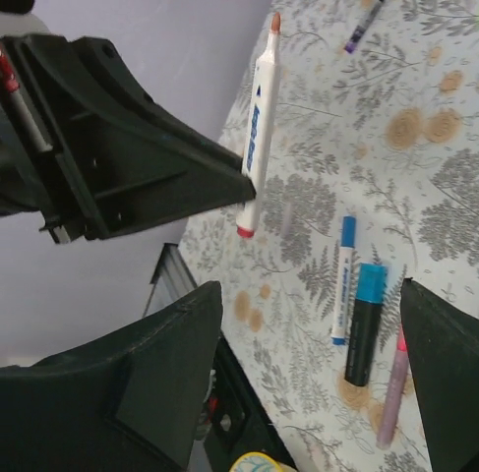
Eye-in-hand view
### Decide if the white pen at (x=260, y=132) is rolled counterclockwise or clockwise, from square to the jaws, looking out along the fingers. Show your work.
Ends: upper (x=273, y=12); lower (x=249, y=238)
Axis, lower to upper (right, down, forward): (0.09, -0.93, -0.37)
Fingers: (0.13, -0.76, 0.64)
Result: Clockwise

